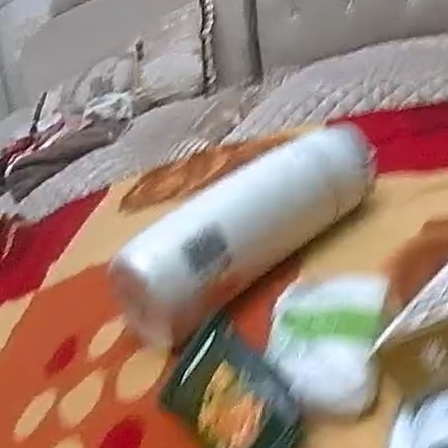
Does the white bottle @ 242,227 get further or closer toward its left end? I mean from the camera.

Closer

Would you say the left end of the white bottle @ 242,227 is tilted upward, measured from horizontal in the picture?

No

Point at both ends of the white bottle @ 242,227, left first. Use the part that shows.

124,321 and 371,148

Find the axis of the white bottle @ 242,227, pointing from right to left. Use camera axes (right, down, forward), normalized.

x=-0.74, y=0.47, z=-0.48

